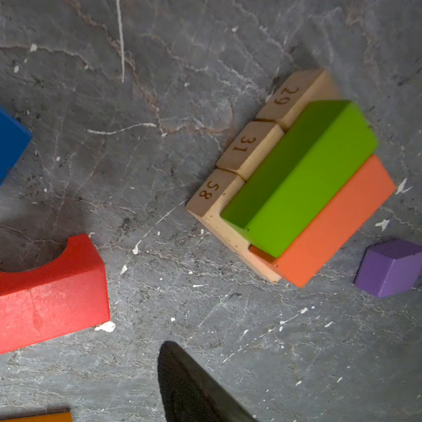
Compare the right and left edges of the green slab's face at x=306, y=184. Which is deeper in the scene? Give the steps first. Normal (right, down, forward): [0.62, 0.35, -0.70]
Result: right
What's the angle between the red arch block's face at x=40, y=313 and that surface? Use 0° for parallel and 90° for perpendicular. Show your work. Normal (right, down, forward): [0.62, 0.33, -0.71]
Other normal: [0.62, 0.35, -0.70]
Result: 1°
